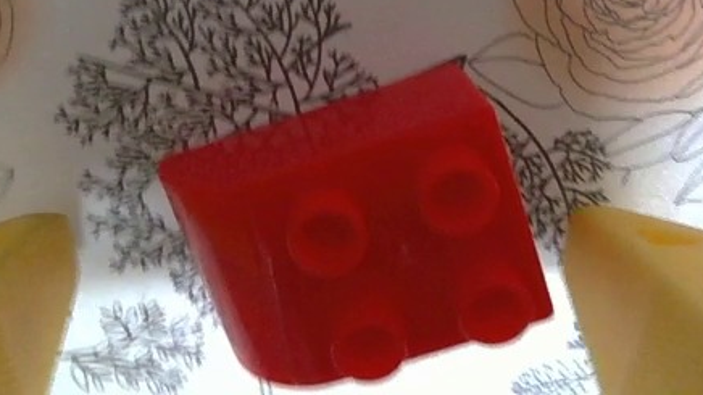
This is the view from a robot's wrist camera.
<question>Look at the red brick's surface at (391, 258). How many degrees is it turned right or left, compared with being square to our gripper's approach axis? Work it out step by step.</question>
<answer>Normal (right, down, forward): (0.03, 0.46, -0.89)
Fingers: (-0.05, -0.68, 0.73)
Result: 2 degrees left</answer>
